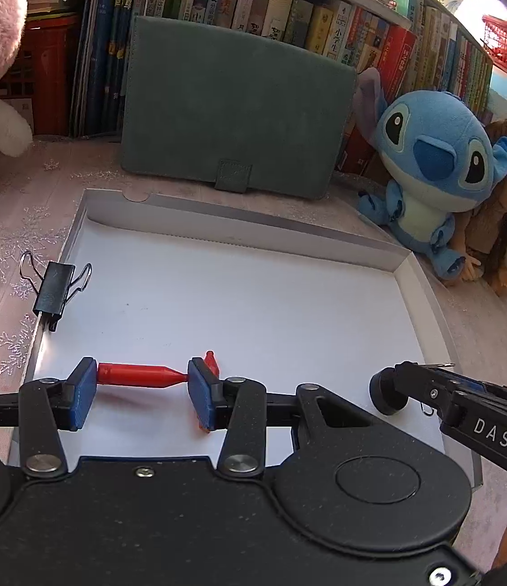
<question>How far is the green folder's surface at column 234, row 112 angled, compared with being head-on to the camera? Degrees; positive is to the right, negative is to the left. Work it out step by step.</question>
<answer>Normal (right, down, forward): x=0.25, y=0.63, z=-0.74
Result: 14</answer>
